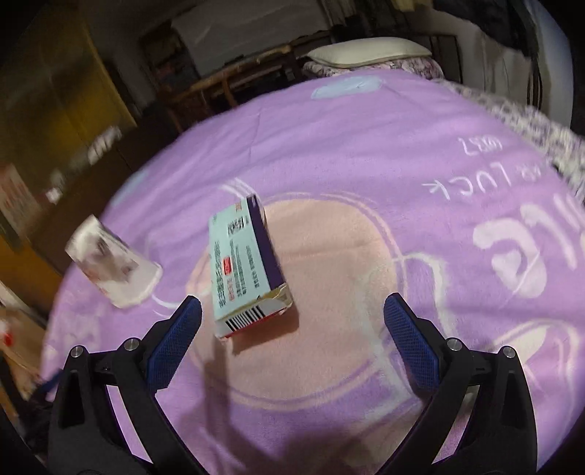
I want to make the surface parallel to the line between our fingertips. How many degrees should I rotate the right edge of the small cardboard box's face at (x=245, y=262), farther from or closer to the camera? Turn it farther from the camera by 22 deg
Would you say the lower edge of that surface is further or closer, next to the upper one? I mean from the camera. Closer
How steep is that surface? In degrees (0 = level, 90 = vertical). 3 deg
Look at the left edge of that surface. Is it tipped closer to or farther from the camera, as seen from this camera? Farther
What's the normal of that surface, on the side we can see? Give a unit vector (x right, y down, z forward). [-0.37, -0.64, -0.67]
